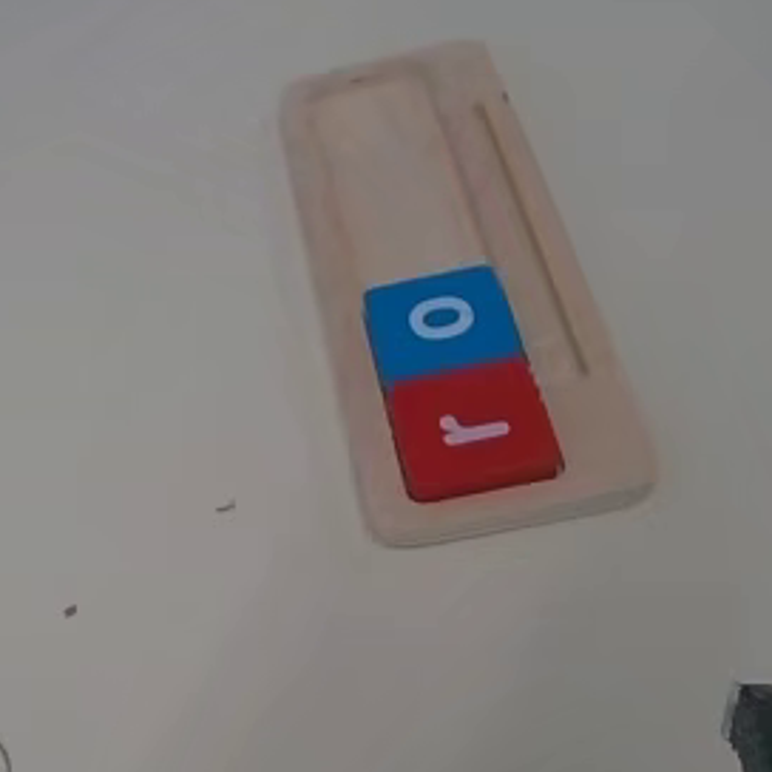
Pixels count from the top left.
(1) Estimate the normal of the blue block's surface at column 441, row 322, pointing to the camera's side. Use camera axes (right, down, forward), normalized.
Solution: (-0.11, -0.67, -0.74)
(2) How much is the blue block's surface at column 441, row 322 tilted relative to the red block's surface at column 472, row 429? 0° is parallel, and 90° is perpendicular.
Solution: 1 deg
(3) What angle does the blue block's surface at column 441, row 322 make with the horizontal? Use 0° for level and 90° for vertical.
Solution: 2 deg
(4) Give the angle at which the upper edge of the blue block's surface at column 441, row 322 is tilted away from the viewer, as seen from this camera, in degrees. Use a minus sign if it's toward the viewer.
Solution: 45
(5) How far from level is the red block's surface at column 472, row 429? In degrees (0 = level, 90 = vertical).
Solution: 4 deg
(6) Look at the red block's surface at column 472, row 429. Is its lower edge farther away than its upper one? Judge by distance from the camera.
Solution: no
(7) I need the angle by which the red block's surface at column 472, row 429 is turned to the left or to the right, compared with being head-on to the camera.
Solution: left by 4 deg
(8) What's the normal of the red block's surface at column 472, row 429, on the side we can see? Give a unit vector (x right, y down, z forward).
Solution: (-0.12, -0.65, -0.75)
